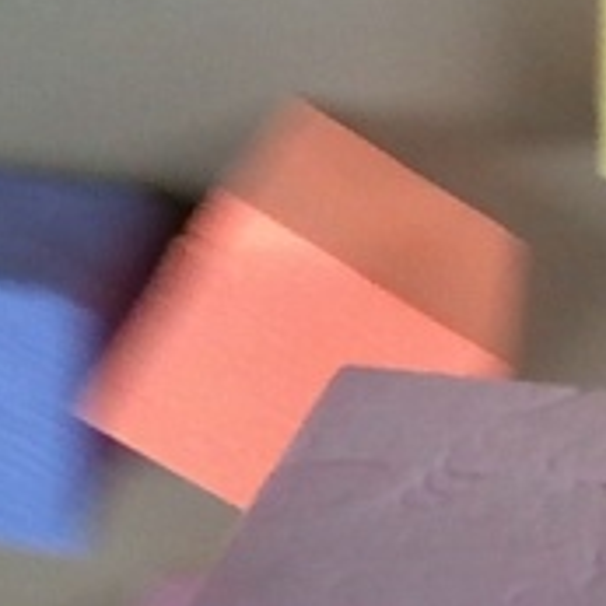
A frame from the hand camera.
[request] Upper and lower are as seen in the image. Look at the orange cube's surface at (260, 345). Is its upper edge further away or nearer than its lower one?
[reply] nearer
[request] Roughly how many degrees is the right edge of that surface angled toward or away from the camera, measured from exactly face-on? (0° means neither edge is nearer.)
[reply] toward by 13 degrees
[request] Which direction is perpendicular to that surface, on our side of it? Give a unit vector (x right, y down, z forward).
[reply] x=-0.17, y=0.44, z=-0.88
